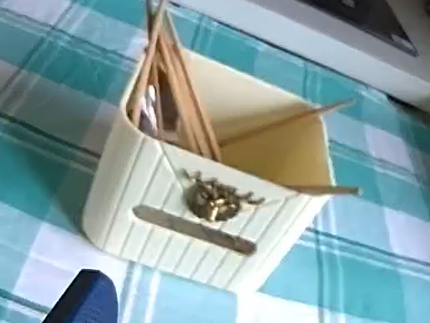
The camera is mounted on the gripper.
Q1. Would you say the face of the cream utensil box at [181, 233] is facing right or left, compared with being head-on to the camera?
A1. left

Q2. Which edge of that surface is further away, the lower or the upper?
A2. lower

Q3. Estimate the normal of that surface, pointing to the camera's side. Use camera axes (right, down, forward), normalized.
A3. [-0.09, 0.63, -0.77]

